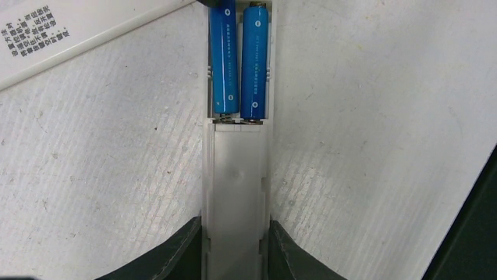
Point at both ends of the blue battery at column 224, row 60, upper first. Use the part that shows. column 220, row 0 and column 227, row 113
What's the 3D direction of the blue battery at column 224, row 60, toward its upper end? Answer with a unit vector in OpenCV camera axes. (-0.06, -1.00, 0.05)
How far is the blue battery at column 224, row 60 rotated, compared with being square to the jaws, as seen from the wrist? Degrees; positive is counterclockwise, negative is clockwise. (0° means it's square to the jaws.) 5
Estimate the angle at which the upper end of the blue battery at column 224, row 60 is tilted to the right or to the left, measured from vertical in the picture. 4 degrees to the left
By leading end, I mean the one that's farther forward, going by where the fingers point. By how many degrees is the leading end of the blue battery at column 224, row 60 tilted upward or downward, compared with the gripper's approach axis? 46 degrees upward
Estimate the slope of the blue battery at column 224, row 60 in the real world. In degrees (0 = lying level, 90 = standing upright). 2 degrees
